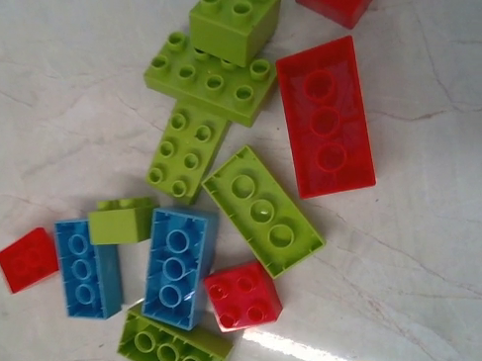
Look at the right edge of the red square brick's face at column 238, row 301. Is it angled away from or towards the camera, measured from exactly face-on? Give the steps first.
Normal (right, down, forward): (-0.22, 0.06, -0.97)
Result: Towards
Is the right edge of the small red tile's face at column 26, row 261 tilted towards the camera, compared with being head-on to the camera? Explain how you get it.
Normal (right, down, forward): (-0.19, 0.08, -0.98)
Result: Yep
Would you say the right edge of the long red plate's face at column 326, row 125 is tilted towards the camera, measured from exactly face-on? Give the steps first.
Normal (right, down, forward): (-0.34, 0.00, -0.94)
Result: Yep
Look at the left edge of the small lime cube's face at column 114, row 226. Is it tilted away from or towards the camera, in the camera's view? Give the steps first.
Normal (right, down, forward): (-0.27, 0.04, -0.96)
Result: Away
